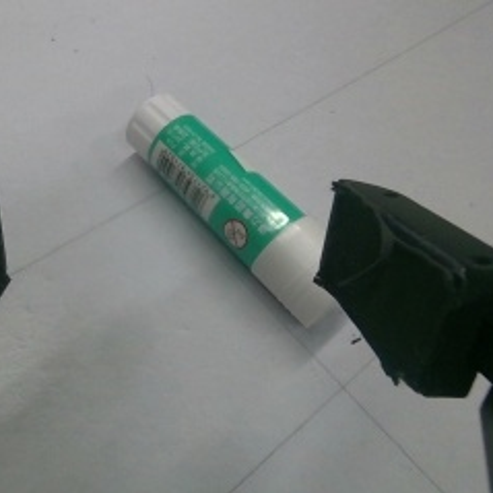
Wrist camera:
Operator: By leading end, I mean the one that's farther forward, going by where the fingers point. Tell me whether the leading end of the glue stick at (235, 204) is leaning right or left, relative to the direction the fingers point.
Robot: left
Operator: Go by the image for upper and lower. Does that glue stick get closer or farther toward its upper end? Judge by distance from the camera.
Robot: farther
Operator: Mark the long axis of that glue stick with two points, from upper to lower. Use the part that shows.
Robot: (141, 105) and (333, 308)
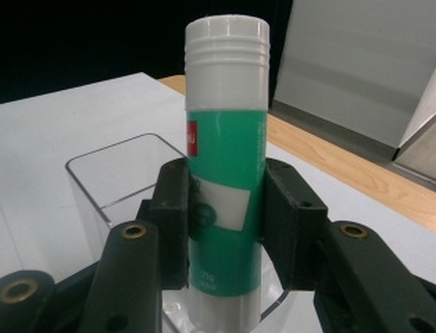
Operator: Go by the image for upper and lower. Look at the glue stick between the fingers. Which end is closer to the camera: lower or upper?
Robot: the upper end
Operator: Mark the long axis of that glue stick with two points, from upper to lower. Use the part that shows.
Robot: (231, 15) and (222, 332)
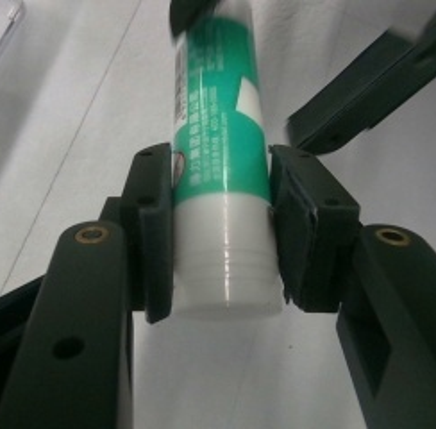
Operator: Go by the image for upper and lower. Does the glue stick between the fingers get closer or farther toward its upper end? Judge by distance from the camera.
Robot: farther
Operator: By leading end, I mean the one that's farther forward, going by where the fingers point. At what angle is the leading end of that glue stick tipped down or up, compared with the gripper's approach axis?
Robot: 54 degrees up
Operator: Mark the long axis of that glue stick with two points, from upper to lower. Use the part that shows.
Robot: (207, 3) and (232, 317)
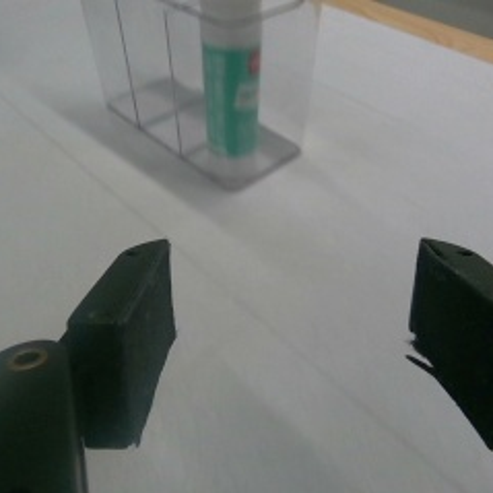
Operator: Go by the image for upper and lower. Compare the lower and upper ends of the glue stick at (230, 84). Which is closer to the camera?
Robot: the upper end
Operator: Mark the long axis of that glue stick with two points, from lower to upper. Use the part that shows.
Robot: (230, 159) and (230, 0)
